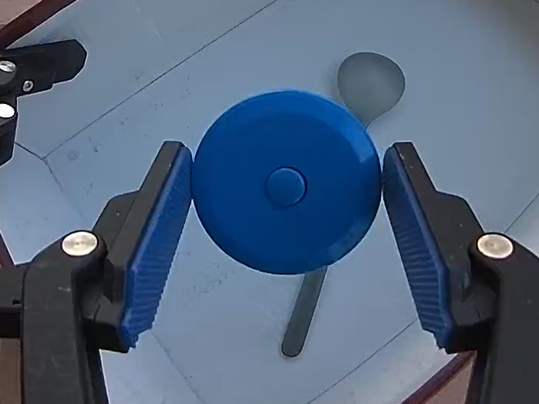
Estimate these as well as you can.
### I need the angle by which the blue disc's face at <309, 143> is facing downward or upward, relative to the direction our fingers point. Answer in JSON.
{"direction": "up", "degrees": 22}

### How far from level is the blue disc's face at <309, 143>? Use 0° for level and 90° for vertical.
24 degrees

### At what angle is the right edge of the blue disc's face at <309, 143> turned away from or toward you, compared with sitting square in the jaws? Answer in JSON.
{"direction": "toward", "degrees": 3}

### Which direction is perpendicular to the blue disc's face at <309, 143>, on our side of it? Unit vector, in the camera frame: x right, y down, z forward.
(-0.09, 0.22, -0.97)

